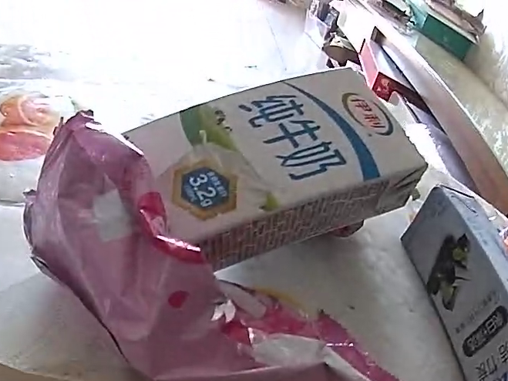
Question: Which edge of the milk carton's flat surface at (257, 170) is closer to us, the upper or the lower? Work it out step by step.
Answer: Normal (right, down, forward): (0.08, -0.50, -0.86)
Result: lower

